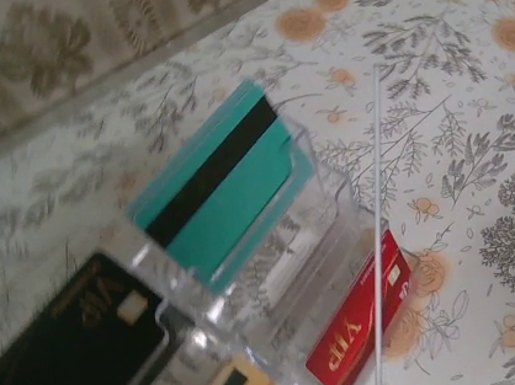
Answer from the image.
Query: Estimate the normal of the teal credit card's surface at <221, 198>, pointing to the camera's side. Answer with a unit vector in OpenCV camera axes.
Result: (0.49, -0.08, -0.87)
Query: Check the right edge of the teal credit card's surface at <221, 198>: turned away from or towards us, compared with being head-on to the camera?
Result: away from us
